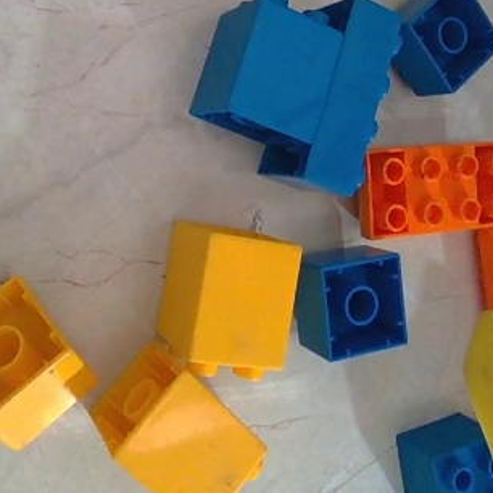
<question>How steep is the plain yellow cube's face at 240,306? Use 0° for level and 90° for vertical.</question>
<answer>3 degrees</answer>
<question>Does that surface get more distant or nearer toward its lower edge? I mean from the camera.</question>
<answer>more distant</answer>
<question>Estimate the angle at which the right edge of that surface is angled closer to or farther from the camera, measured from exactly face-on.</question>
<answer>farther by 23 degrees</answer>
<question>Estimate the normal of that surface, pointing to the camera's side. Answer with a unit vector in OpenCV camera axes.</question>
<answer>(0.40, 0.14, -0.91)</answer>
